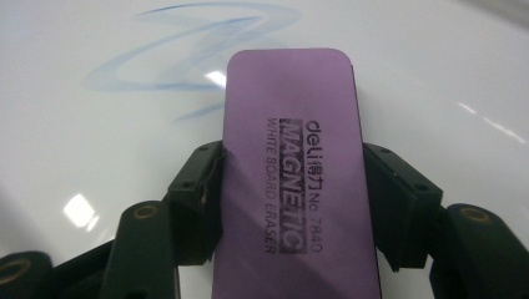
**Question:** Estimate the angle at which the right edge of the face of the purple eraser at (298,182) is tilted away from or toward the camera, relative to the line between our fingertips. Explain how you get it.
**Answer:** Normal (right, down, forward): x=-0.05, y=-0.33, z=-0.94
Line between the fingertips: x=1.00, y=0.01, z=0.01
Result: toward by 3 deg

